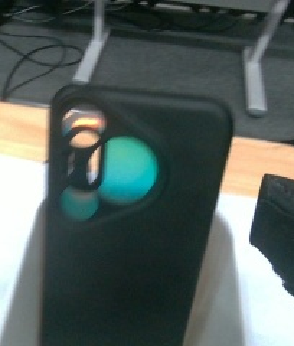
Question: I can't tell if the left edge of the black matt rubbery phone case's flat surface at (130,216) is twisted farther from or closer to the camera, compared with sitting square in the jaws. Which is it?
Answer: farther

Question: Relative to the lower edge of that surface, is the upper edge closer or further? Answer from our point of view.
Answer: closer

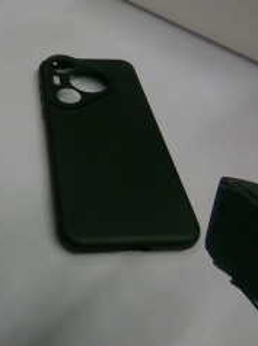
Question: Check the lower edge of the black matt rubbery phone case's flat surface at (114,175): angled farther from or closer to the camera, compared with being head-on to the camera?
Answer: closer

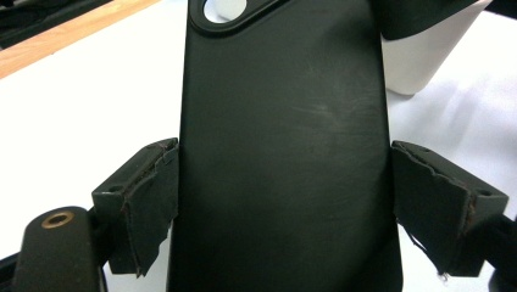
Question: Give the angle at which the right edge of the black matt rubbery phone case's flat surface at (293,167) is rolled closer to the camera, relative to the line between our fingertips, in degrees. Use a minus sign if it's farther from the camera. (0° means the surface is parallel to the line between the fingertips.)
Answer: -1

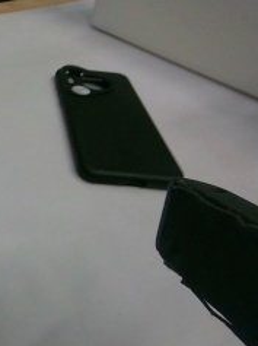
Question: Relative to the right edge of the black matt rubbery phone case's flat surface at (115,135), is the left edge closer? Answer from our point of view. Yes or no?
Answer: yes

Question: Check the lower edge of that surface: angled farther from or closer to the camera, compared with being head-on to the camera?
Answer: closer

